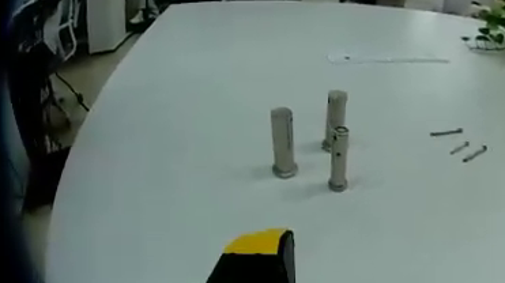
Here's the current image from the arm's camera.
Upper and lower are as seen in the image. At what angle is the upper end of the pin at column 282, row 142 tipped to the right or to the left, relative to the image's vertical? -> 3 degrees left
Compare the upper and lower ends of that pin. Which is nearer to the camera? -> upper
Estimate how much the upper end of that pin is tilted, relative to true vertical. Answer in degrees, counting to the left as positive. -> -1
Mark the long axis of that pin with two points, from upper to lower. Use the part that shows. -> column 281, row 108 and column 285, row 177
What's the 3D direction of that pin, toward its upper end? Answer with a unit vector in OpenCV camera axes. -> [-0.09, -0.79, -0.60]
